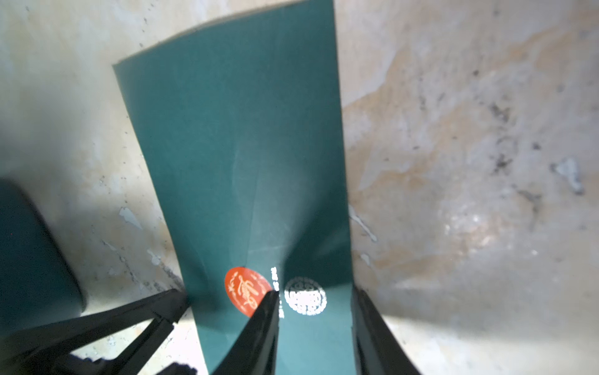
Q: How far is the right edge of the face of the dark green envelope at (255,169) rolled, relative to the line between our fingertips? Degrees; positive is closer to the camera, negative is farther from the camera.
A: 18
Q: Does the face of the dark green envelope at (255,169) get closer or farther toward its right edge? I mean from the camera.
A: Closer
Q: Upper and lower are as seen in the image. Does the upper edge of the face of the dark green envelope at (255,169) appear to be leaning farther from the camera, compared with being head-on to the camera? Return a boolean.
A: False
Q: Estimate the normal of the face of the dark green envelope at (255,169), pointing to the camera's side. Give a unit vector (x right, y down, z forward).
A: x=-0.35, y=0.30, z=-0.89
